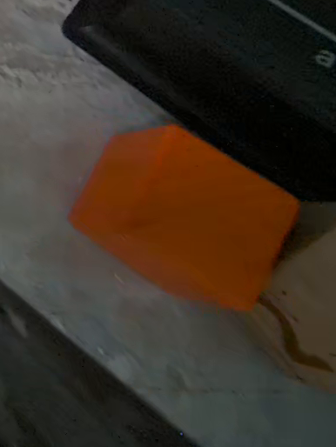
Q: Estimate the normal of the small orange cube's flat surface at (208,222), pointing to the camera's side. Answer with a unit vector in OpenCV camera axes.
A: x=0.45, y=-0.05, z=-0.89
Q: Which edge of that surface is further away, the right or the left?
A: the right edge
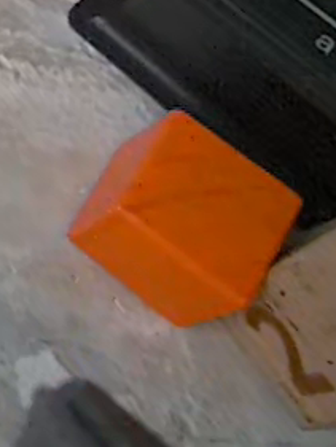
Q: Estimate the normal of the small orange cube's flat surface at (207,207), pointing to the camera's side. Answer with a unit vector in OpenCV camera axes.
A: x=0.39, y=-0.25, z=-0.89
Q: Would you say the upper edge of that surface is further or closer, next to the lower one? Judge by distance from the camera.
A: further
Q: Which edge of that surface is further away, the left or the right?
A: the right edge
